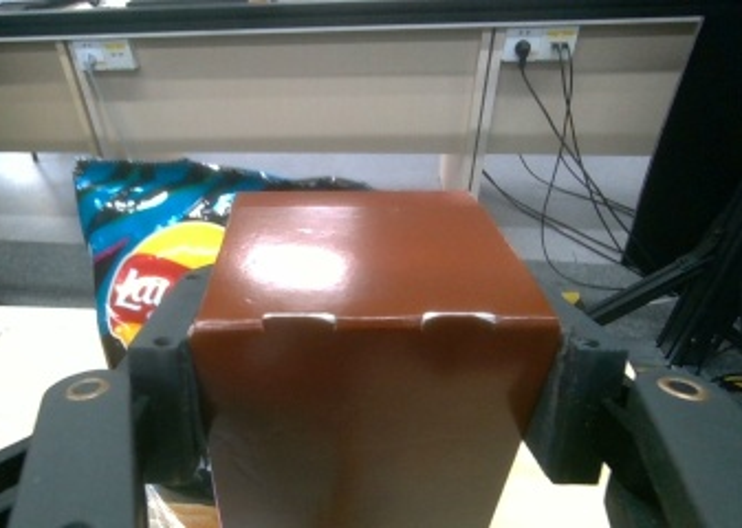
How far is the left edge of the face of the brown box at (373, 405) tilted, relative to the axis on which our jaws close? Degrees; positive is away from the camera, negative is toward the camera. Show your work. Normal (right, down, forward): (0.12, 0.52, -0.84)
Line between the fingertips: (0.99, 0.01, 0.13)
Result: -1
